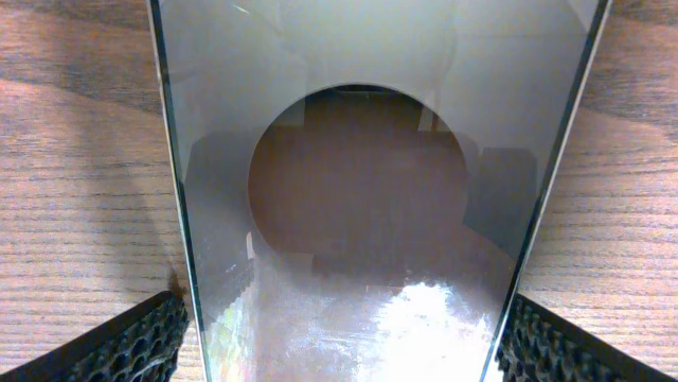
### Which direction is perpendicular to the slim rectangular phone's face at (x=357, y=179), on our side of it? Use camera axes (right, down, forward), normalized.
(-0.01, 0.38, -0.92)

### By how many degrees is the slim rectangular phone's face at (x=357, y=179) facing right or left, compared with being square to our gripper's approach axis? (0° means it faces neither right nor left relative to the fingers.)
0 degrees

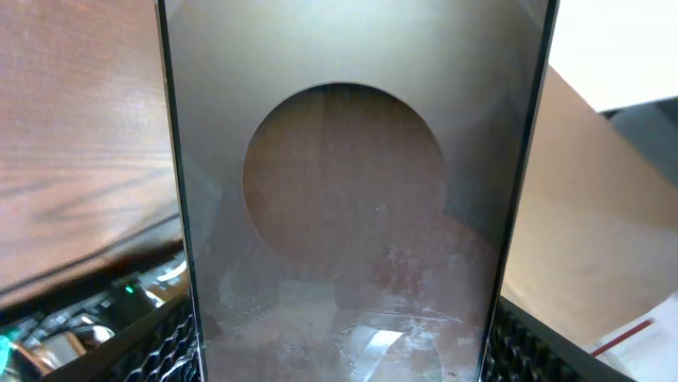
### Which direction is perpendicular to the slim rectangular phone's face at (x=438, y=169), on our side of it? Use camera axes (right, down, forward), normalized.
(-0.05, 0.27, -0.96)

